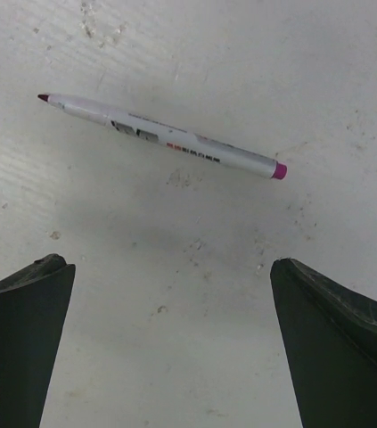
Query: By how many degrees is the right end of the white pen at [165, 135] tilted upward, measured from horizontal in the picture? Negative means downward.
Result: -18
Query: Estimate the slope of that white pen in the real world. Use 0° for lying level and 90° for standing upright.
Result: 3 deg
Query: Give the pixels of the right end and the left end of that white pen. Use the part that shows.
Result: [285, 174] and [39, 94]
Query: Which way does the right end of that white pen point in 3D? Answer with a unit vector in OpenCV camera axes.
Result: [0.94, 0.28, 0.19]
